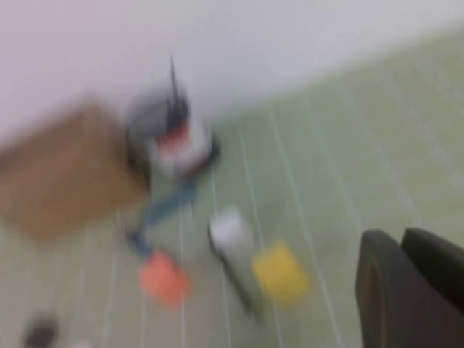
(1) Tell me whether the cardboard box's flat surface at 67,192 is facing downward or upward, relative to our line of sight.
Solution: Down
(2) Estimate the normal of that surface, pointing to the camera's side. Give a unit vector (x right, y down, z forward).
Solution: x=0.08, y=0.69, z=-0.72
